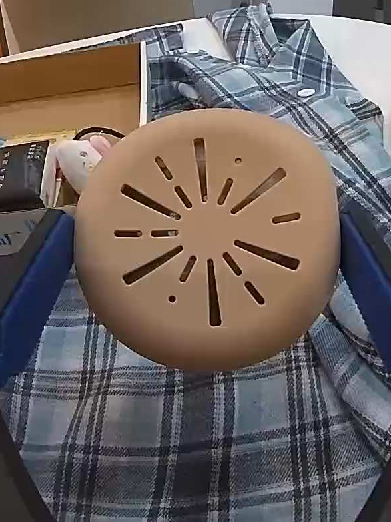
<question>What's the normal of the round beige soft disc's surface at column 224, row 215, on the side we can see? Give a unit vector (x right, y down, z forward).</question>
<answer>(-0.08, -0.17, -0.98)</answer>
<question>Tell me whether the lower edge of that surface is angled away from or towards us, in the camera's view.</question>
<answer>Towards</answer>
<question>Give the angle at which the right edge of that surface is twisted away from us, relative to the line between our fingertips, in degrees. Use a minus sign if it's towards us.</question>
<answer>-4</answer>
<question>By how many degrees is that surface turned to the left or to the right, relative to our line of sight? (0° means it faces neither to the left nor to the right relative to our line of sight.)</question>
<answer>Left by 1 degree</answer>
